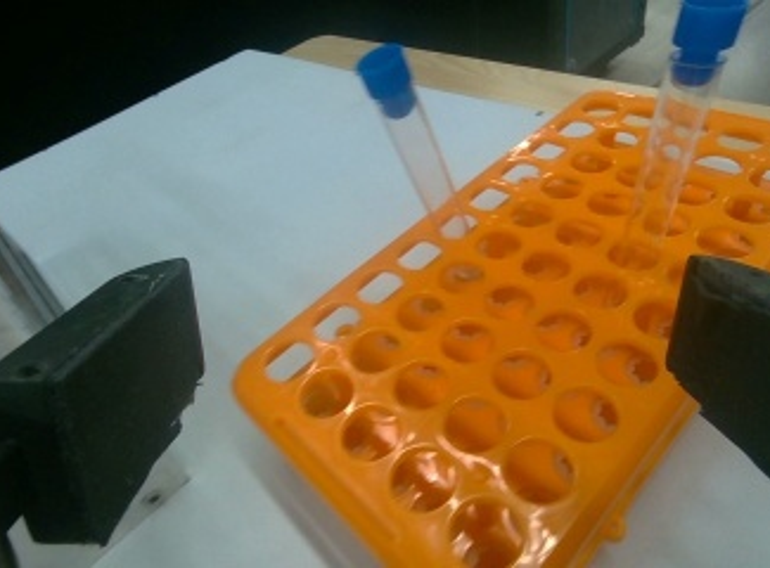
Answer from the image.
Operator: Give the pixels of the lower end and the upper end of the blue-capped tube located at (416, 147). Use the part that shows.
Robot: (455, 239) and (373, 49)
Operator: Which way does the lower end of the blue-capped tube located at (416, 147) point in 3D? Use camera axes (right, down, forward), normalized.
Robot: x=0.37, y=0.58, z=0.73
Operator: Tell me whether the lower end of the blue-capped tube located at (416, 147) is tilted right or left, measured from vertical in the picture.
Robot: right
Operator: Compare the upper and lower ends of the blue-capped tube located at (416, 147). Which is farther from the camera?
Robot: the lower end
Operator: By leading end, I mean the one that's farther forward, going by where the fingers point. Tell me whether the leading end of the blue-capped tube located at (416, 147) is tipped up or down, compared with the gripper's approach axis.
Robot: down
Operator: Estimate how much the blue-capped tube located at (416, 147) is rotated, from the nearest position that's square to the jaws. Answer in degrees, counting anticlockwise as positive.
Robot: 25
